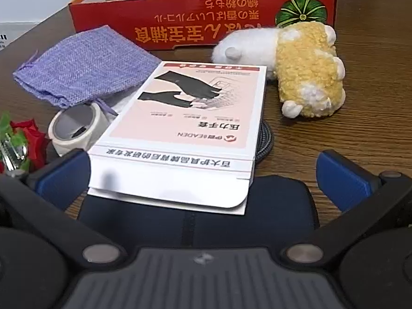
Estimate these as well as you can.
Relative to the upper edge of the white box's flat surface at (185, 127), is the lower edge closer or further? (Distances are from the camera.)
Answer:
Closer.
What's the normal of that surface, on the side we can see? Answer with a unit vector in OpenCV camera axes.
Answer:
(-0.05, -0.79, -0.61)
